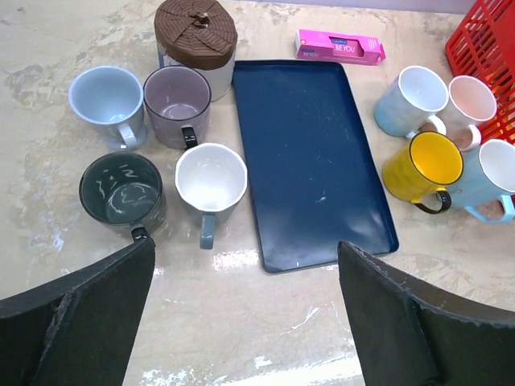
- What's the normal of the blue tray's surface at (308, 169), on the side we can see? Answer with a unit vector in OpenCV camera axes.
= (0.16, -0.34, -0.93)
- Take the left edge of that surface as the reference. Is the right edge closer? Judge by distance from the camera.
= no
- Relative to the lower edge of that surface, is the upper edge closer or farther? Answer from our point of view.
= farther
